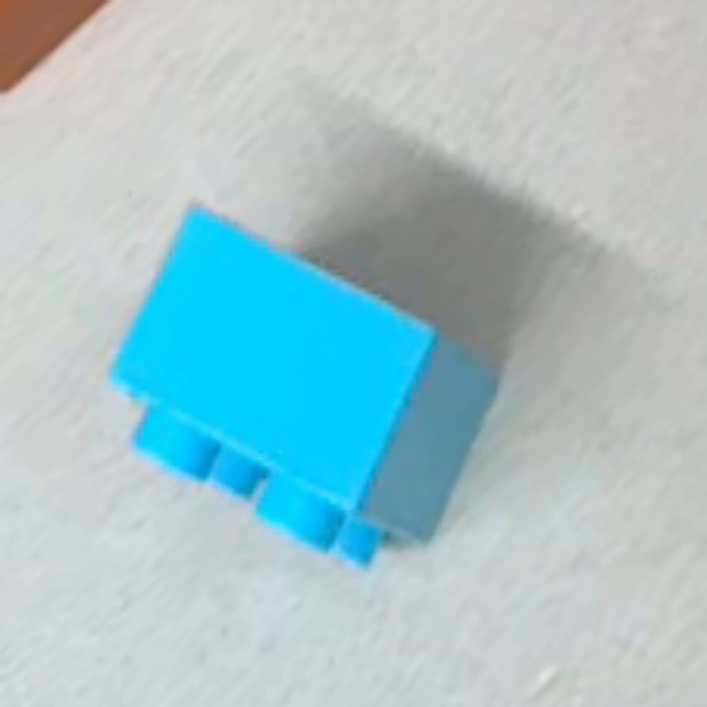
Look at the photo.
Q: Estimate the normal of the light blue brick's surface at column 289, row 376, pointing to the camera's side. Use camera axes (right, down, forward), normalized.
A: (-0.25, -0.20, -0.95)
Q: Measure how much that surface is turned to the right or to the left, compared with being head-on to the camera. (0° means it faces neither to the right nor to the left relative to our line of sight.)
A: left by 17 deg
